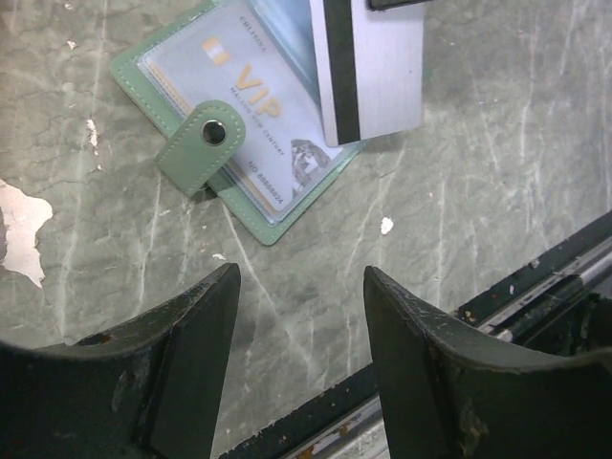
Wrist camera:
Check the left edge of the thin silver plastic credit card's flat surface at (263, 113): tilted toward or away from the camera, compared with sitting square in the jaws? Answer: Toward.
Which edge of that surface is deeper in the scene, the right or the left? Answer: Right.
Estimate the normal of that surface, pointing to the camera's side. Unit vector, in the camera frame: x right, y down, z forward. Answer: (0.48, 0.02, -0.88)
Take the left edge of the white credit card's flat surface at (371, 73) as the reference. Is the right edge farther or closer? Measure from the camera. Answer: Farther.
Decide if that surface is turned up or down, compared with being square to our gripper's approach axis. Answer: Up.
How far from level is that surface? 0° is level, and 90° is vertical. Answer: 33°.
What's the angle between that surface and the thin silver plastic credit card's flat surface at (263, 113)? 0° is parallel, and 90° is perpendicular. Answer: 31°.
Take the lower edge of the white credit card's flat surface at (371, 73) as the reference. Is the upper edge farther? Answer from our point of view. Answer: No.
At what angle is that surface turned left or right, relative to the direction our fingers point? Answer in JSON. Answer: {"direction": "right", "degrees": 16}
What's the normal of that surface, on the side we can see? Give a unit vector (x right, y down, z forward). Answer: (0.24, 0.49, -0.84)
